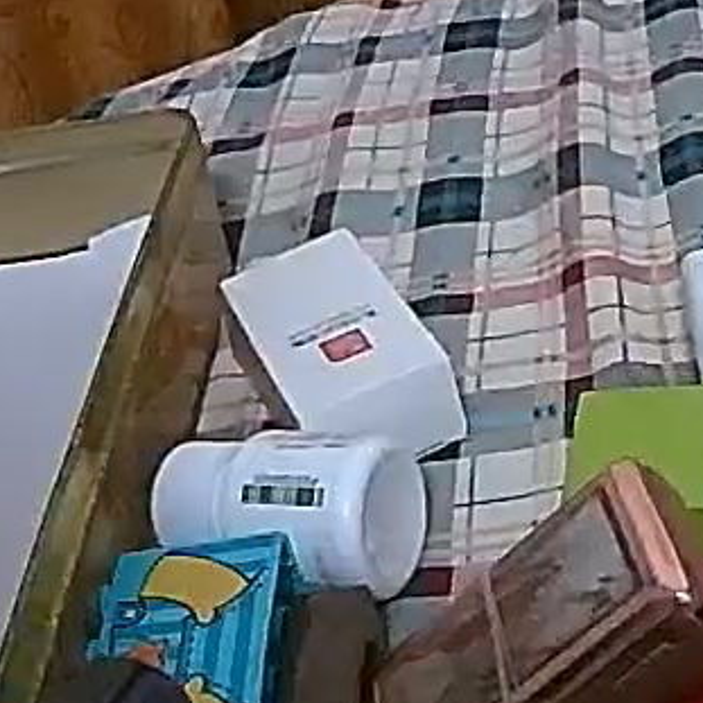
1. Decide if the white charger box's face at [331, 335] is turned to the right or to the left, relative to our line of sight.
Left.
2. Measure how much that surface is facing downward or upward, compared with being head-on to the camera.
Up by 57°.
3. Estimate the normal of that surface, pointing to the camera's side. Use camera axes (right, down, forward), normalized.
x=-0.25, y=-0.80, z=-0.54
